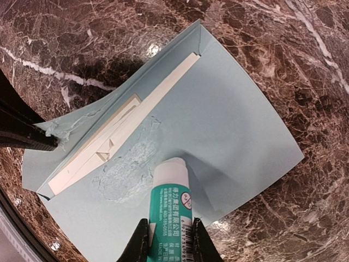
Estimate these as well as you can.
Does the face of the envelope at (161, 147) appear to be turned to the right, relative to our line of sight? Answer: nope
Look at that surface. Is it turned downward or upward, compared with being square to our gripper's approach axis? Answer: upward
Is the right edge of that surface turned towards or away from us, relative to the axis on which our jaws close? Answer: towards us
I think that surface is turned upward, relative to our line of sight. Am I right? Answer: nope
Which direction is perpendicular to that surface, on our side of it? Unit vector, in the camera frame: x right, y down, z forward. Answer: [-0.23, 0.11, -0.97]
